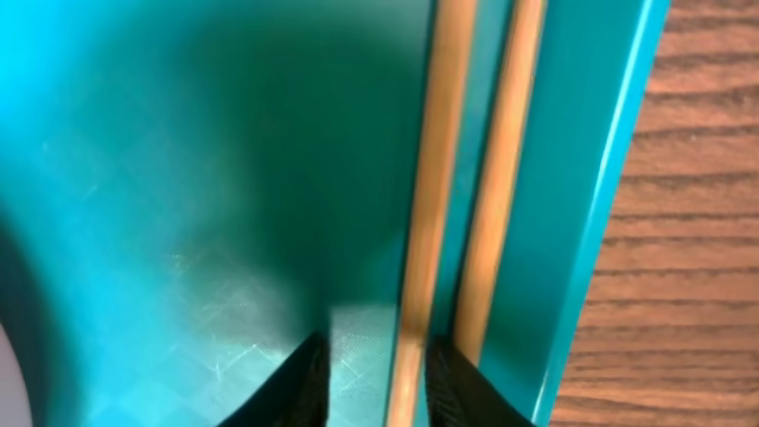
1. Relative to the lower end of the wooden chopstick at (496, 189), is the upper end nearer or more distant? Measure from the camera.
nearer
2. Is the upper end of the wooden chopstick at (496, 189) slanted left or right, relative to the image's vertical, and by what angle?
right by 10°
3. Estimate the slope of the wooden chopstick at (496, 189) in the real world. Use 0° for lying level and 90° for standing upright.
1°
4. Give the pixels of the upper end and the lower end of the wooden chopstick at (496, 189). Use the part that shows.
(530, 0) and (463, 361)
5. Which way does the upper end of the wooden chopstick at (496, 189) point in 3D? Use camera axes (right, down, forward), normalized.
x=0.10, y=-0.95, z=-0.28
